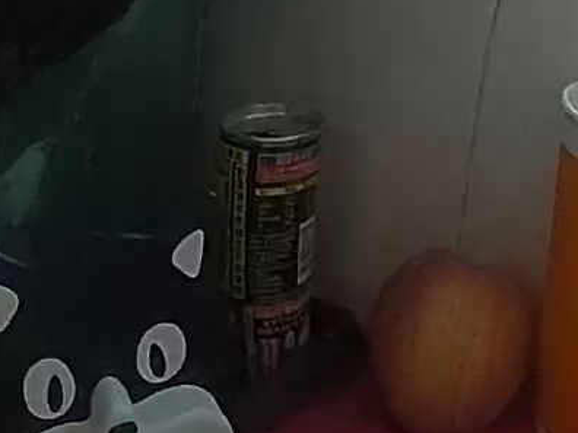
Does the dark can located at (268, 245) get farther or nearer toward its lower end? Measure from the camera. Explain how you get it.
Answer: Ends: lower (278, 389); upper (269, 102)
Axis, upper to lower (right, down, forward): (0.04, 0.93, 0.35)
Result: Farther.
